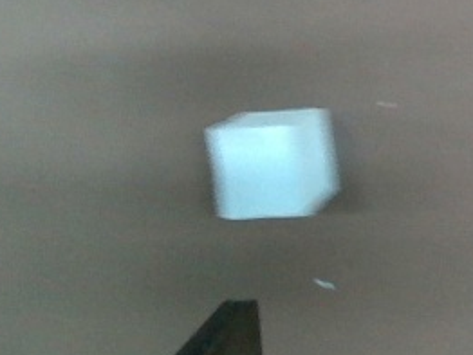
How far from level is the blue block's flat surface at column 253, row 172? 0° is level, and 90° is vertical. 3 degrees
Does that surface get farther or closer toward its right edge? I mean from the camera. closer
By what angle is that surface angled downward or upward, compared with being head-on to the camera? down by 15 degrees
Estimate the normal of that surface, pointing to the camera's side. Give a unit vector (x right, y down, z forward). [-0.37, 0.25, -0.90]
